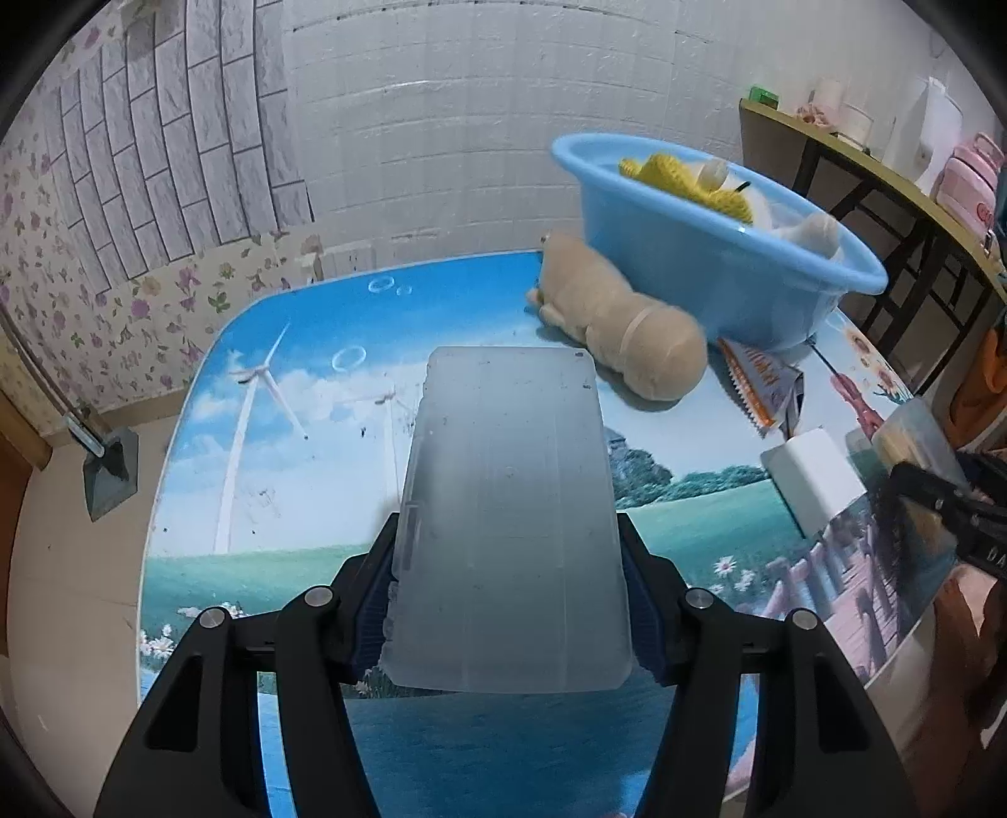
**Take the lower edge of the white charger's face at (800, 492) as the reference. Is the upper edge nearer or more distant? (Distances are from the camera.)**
nearer

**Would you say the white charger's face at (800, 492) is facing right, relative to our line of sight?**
no

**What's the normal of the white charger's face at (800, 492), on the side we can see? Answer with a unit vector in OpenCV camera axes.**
(-0.96, 0.13, -0.23)

